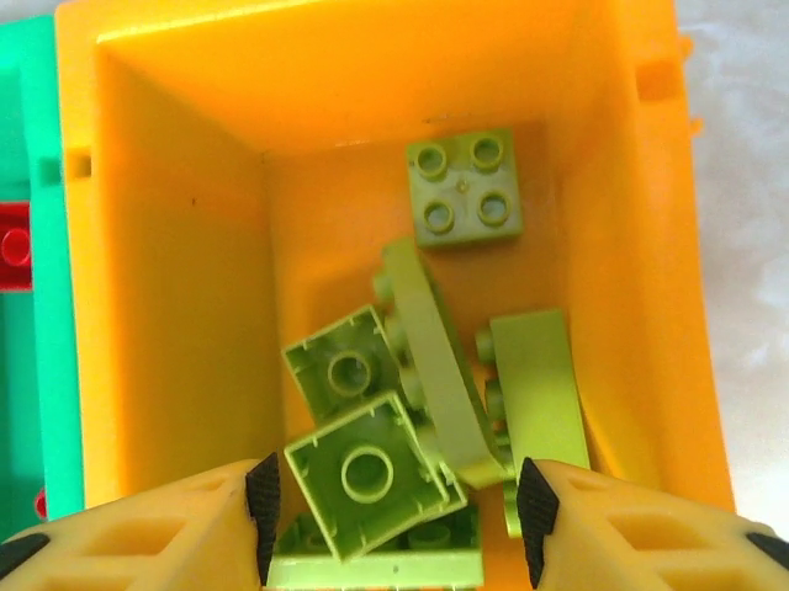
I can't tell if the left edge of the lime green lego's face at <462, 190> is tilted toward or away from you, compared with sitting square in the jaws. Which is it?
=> Away from me
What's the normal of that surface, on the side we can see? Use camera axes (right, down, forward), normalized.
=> (-0.20, 0.02, -0.98)
